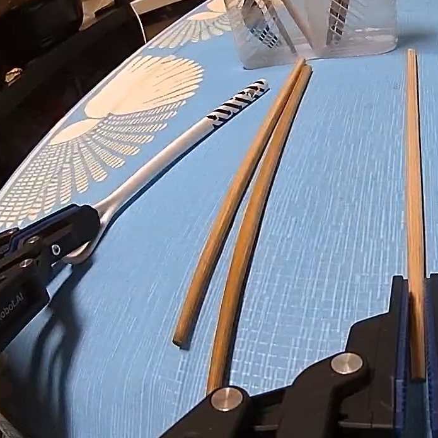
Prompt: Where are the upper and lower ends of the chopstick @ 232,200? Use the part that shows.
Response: 303,61 and 178,346

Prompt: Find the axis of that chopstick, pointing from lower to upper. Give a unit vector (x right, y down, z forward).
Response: (0.33, -0.72, 0.61)

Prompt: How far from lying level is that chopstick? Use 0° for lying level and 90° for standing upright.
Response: 0°

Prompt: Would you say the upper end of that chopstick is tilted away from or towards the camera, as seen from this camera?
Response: Away from the camera

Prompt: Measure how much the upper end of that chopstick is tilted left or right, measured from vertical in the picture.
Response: Right by 24°

